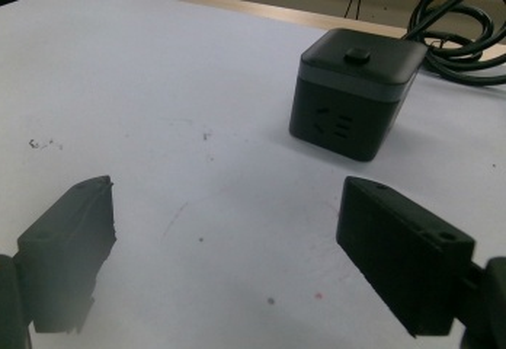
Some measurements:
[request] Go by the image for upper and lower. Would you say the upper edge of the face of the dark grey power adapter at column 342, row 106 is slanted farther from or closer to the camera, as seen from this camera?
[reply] Closer
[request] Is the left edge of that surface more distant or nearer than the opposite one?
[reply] More distant
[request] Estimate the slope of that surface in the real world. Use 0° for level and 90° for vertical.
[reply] 89°
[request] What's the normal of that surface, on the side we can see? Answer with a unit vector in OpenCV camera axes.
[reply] [-0.50, 0.58, -0.64]
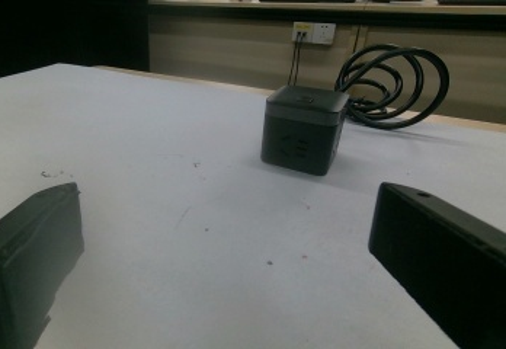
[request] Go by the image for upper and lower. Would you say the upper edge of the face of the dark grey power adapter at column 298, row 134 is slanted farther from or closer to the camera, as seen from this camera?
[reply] Closer
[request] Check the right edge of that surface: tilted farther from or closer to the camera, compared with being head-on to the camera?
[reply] Closer
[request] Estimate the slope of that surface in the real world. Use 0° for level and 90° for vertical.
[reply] 89°
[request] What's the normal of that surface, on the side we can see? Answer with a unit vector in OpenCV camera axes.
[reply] [-0.36, 0.43, -0.83]
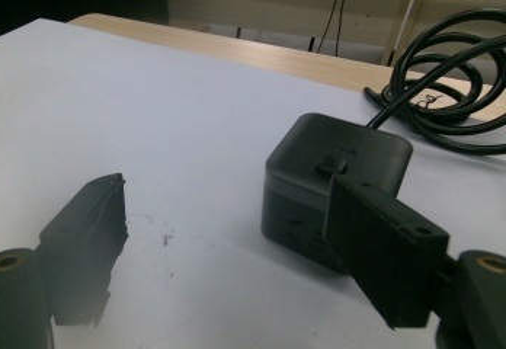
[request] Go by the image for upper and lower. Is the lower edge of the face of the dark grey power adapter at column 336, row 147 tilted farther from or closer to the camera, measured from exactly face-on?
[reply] Closer
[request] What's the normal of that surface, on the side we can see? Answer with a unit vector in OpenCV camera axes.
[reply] [0.05, -0.69, -0.72]
